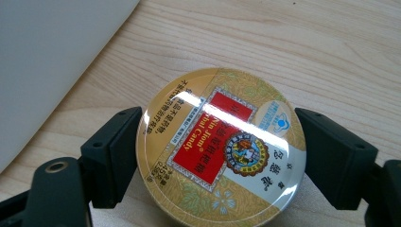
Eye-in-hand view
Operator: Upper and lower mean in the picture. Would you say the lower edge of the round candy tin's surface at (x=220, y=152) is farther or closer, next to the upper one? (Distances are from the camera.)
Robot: closer
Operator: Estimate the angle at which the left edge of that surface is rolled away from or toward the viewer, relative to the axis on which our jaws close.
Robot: 1 degree toward the viewer
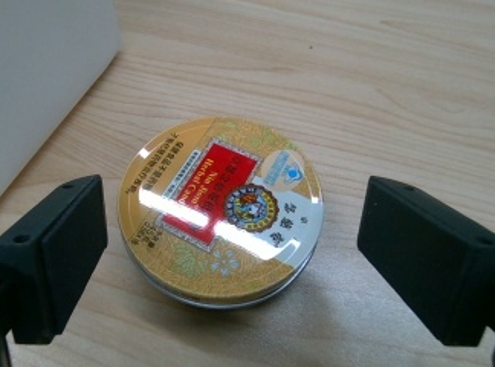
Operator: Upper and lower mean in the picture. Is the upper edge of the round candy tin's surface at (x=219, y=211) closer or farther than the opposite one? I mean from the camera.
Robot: farther
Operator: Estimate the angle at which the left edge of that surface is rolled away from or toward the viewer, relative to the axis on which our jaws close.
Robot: 2 degrees away from the viewer
